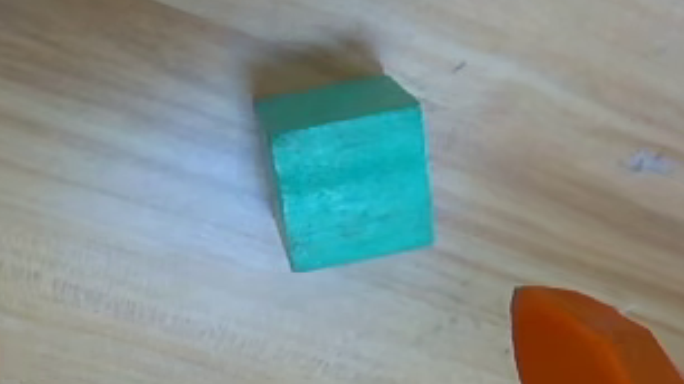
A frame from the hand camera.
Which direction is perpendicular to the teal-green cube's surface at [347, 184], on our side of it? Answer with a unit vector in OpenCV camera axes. [0.21, 0.31, -0.93]
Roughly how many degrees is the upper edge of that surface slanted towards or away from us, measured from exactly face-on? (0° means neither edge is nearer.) 18 deg towards us
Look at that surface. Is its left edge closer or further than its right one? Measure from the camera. Closer
